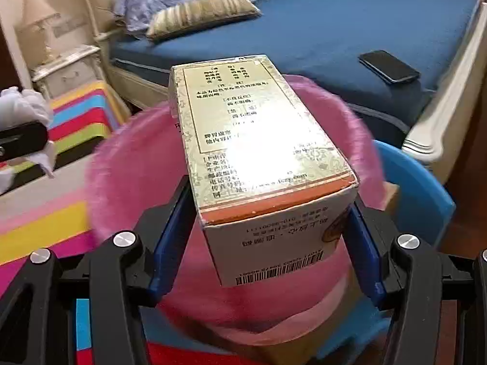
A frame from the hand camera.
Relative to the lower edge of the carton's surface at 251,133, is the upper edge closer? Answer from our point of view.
No
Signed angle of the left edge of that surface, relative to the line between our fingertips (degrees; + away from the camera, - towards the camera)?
-2
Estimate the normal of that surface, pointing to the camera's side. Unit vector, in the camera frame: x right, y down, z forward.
[-0.02, -0.61, -0.79]
